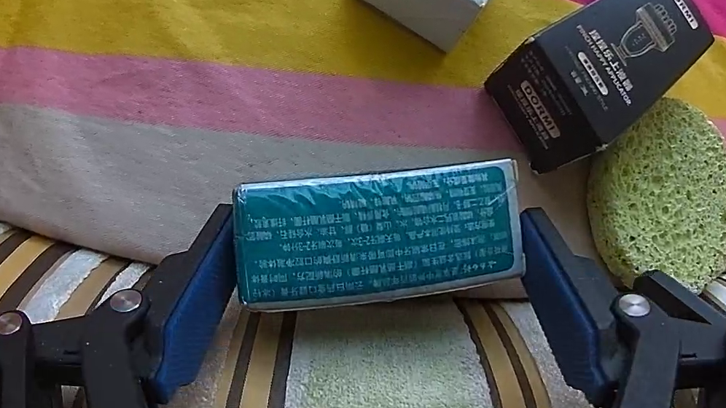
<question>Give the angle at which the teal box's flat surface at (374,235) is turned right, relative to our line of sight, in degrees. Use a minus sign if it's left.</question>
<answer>8</answer>
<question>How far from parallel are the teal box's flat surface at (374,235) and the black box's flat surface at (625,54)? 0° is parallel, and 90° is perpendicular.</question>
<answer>3 degrees</answer>
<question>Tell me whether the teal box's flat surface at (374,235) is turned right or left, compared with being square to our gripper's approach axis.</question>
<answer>right</answer>
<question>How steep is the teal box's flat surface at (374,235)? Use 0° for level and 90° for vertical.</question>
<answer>5 degrees</answer>
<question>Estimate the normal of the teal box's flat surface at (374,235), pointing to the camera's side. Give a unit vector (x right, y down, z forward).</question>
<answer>(0.11, -0.03, -0.99)</answer>
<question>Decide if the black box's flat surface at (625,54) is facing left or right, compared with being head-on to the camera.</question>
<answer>right</answer>
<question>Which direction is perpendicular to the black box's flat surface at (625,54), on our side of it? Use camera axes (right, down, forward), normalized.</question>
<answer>(0.13, -0.09, -0.99)</answer>
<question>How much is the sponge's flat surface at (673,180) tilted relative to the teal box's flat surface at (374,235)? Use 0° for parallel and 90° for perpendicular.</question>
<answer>5 degrees</answer>
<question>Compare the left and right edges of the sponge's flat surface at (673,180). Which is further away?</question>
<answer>the right edge</answer>
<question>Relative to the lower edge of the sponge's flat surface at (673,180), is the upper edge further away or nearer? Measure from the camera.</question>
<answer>further away</answer>
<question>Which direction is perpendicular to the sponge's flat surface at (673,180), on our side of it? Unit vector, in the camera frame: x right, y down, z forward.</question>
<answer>(0.13, -0.11, -0.99)</answer>
